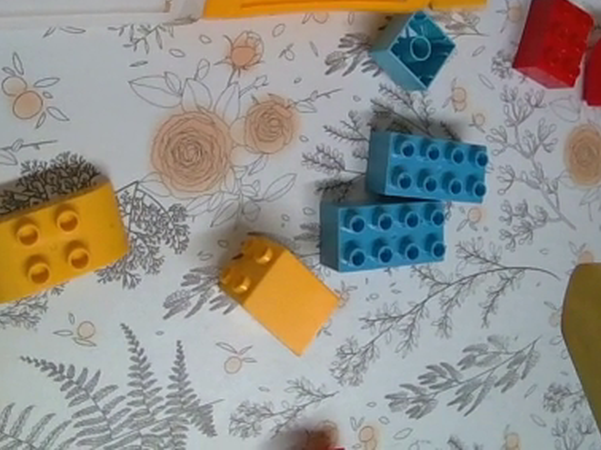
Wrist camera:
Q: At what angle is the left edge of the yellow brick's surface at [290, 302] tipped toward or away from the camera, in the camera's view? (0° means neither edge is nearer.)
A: 26 degrees toward the camera
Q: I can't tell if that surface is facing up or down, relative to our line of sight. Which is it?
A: down
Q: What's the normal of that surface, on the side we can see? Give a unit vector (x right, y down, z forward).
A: x=0.44, y=0.17, z=-0.88
